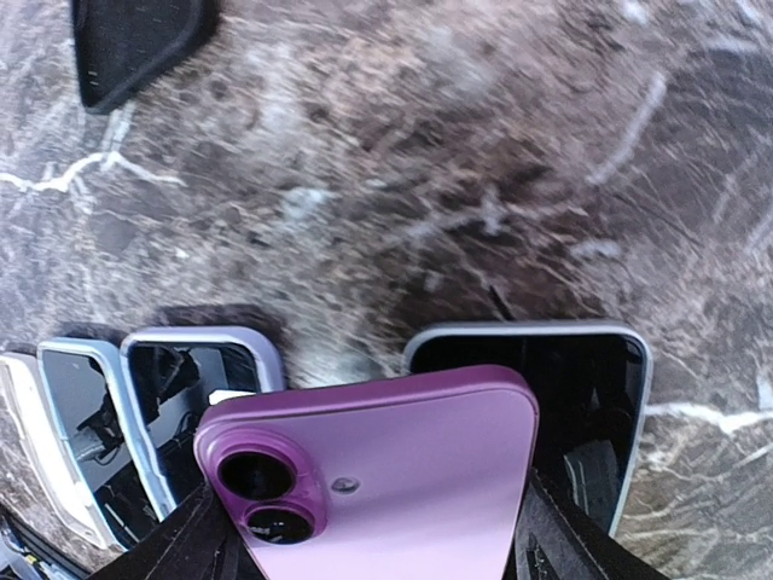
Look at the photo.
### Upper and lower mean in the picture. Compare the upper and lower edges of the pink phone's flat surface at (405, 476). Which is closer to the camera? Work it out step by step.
Normal (right, down, forward): (0.06, 0.29, -0.95)
Result: Upper.

